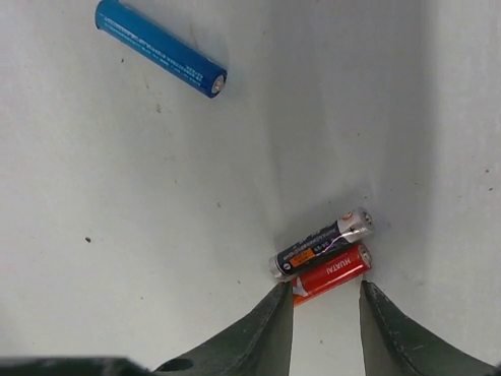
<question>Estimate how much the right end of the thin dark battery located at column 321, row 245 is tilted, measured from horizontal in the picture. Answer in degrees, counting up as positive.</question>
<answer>29</answer>
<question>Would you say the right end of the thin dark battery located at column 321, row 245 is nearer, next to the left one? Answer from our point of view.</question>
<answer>yes</answer>
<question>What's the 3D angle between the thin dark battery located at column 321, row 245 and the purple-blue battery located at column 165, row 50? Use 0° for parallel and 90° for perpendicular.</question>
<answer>63 degrees</answer>
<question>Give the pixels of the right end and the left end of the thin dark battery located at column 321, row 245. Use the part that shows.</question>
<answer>column 371, row 217 and column 272, row 273</answer>
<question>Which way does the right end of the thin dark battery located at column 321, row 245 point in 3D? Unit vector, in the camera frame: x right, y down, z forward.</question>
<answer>(0.72, -0.51, -0.47)</answer>
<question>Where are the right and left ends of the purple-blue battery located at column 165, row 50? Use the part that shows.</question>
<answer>column 223, row 85 and column 96, row 8</answer>
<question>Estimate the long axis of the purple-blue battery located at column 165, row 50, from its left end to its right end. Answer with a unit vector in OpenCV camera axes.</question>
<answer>(0.83, 0.51, -0.22)</answer>
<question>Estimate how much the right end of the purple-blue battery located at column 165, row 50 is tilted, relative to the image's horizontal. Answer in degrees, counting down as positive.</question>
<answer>31</answer>
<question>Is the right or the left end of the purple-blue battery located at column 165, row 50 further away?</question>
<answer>left</answer>
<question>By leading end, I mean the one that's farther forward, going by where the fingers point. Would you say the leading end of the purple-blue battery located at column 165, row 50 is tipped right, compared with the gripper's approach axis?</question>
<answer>no</answer>
